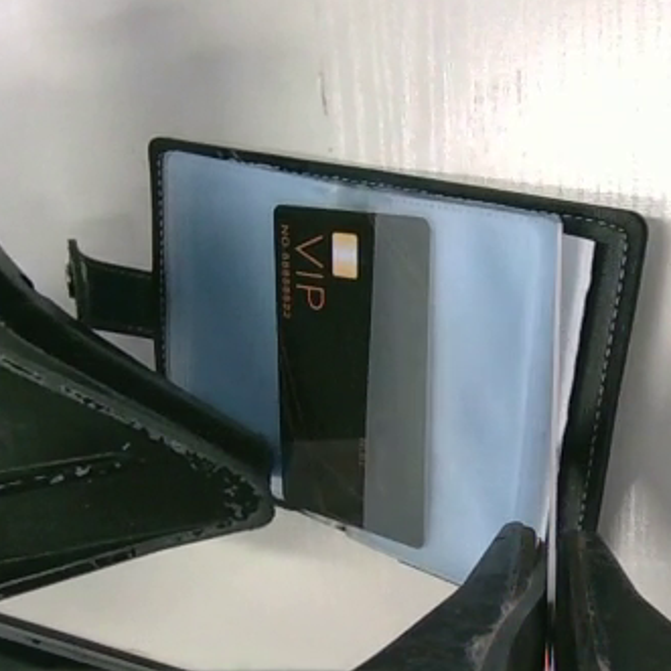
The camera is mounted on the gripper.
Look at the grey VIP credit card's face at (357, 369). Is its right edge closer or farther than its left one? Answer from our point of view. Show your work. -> Normal (right, down, forward): x=-0.68, y=0.11, z=-0.72
Result: closer
